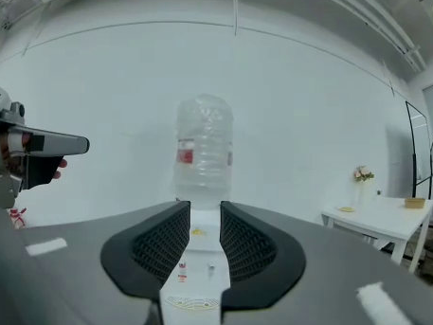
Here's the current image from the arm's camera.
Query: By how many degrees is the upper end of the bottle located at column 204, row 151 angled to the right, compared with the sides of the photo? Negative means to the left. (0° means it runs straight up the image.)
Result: 2
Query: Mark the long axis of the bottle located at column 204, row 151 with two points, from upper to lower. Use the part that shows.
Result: column 206, row 95 and column 202, row 209
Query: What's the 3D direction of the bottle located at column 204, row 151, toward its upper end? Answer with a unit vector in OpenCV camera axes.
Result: (0.04, -1.00, -0.09)
